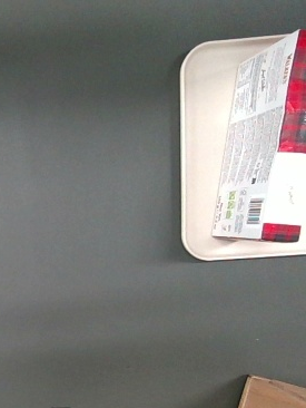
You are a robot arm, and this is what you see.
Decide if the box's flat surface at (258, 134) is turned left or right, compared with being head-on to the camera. Left.
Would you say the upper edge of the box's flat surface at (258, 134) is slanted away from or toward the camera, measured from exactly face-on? Away from the camera.
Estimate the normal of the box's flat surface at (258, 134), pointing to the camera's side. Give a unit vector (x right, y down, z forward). x=-0.91, y=-0.13, z=-0.40
